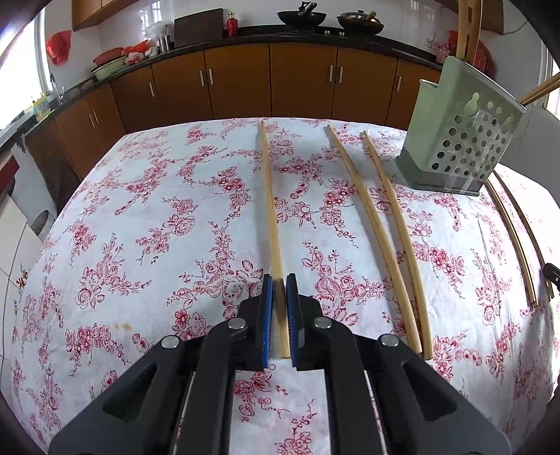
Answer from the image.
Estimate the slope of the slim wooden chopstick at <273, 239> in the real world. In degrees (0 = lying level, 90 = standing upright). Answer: 0°
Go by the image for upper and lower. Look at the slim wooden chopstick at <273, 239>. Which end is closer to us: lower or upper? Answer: lower
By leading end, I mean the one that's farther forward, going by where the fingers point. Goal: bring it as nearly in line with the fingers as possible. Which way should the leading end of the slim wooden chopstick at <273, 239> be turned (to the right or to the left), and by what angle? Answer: turn it right by 7°
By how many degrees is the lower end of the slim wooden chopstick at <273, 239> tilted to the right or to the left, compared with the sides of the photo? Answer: right by 6°
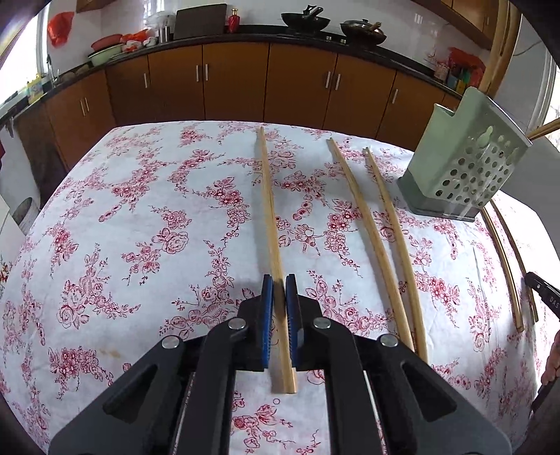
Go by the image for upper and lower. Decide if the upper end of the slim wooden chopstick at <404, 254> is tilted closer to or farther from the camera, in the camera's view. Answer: farther
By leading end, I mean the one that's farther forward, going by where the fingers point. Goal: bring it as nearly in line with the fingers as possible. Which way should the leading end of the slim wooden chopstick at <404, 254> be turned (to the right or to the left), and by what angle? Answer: turn it left by 5°
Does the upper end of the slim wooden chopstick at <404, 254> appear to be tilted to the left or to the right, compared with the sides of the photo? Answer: left
